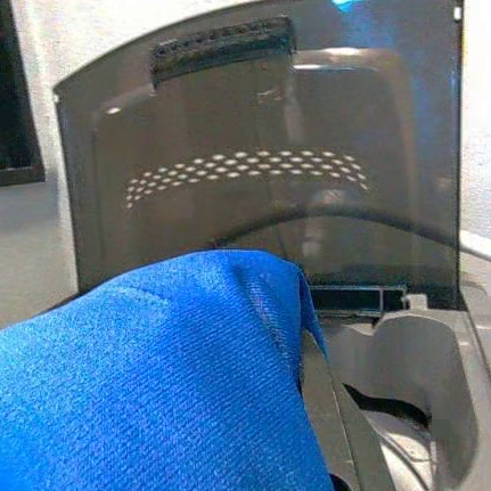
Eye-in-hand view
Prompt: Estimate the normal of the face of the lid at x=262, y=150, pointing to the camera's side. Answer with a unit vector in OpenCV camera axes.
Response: [-0.29, 0.21, -0.93]

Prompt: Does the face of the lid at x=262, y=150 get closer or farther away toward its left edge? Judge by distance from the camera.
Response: farther away

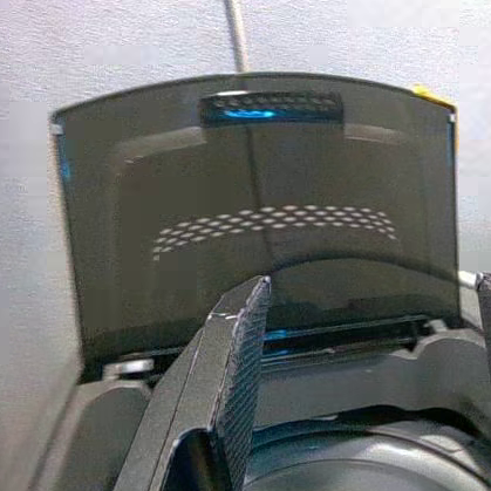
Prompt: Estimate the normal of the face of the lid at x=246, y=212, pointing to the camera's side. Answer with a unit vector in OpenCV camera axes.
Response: [0.12, 0.17, -0.98]

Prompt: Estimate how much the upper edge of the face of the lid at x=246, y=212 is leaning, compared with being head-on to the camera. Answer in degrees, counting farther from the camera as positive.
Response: -6

